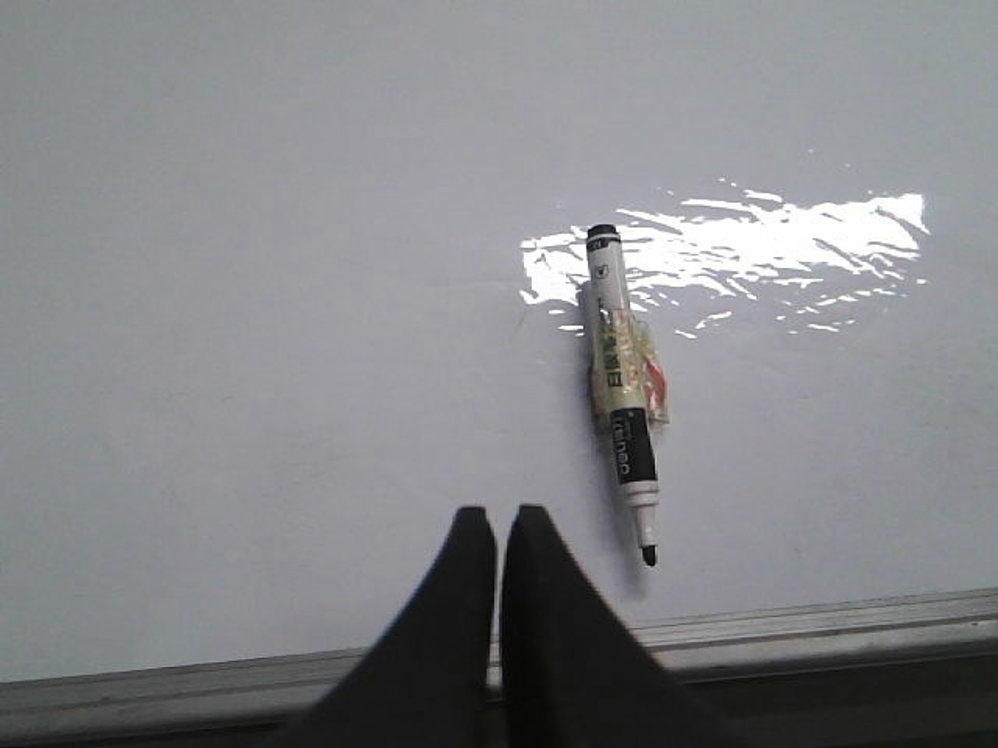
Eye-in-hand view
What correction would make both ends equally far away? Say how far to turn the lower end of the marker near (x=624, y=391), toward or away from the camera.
Turn it away from the camera by 13°

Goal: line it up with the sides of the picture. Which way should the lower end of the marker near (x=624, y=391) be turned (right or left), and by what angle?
Turn it left by 9°

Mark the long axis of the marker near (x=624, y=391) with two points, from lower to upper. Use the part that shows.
(x=652, y=565) and (x=598, y=225)

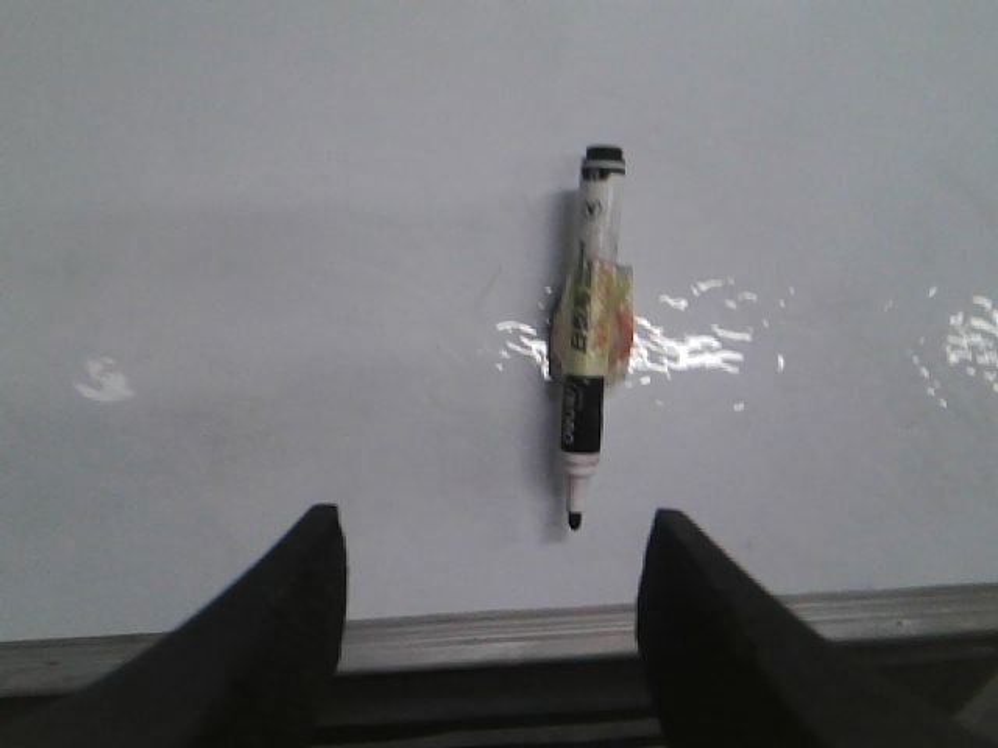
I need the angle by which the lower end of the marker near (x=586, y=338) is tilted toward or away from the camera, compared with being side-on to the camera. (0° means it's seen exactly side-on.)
Away by 6°

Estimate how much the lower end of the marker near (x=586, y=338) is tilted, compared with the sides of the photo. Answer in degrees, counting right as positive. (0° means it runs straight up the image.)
-3

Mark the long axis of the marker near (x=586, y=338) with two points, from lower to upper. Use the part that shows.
(x=575, y=529) and (x=598, y=145)

